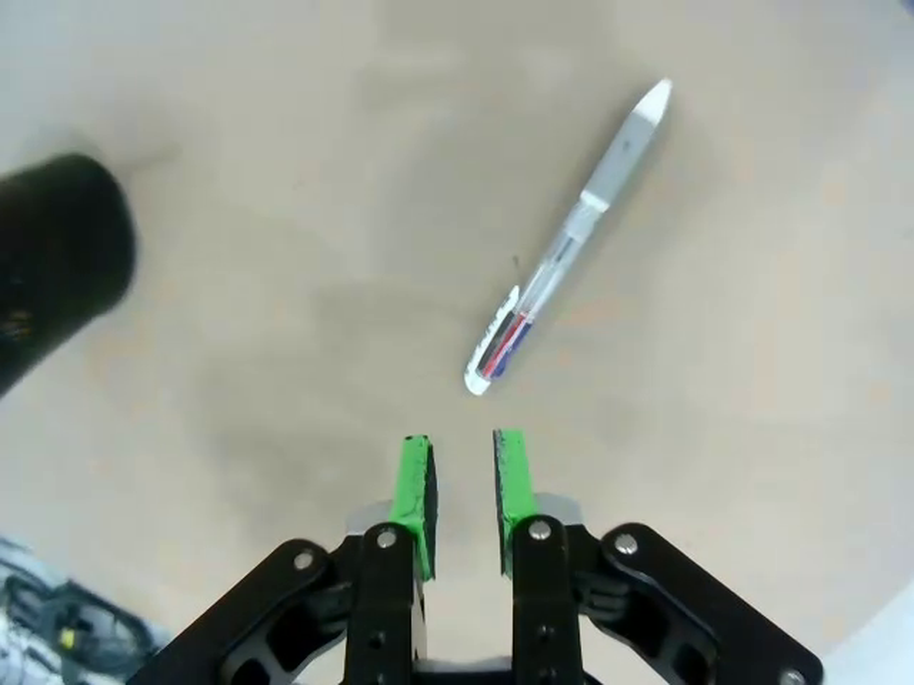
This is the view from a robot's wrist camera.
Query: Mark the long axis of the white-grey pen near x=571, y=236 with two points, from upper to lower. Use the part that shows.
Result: x=671, y=82 and x=469, y=390
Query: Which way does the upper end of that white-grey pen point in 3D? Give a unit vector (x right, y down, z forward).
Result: (0.48, -0.77, -0.42)
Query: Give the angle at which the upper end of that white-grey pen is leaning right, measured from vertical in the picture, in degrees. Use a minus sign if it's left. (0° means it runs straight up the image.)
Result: 33
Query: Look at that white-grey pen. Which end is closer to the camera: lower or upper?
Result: upper
